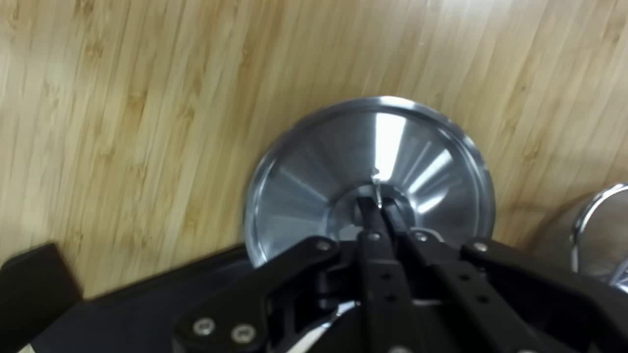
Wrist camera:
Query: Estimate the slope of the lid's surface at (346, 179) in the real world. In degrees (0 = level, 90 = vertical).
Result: 2°
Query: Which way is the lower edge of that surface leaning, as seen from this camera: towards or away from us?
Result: Away from us
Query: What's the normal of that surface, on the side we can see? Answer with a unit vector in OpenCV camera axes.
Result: [-0.04, 0.19, -0.98]
